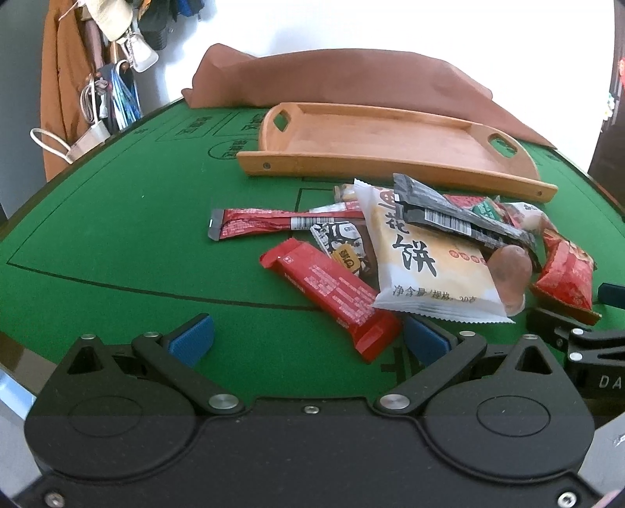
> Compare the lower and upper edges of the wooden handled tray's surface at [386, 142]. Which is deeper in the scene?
upper
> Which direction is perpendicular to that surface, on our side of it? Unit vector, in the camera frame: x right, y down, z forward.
x=0.02, y=-0.76, z=-0.66
